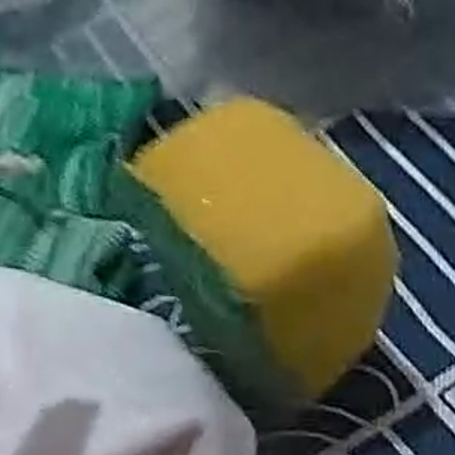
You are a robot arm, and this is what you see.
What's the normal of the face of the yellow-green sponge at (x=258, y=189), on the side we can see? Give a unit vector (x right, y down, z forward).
(-0.12, -0.55, -0.82)
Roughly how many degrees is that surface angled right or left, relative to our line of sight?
Left by 7°
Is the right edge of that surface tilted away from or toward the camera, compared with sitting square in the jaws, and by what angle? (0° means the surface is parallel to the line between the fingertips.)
Toward by 7°
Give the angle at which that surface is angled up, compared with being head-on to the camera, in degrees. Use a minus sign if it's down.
36
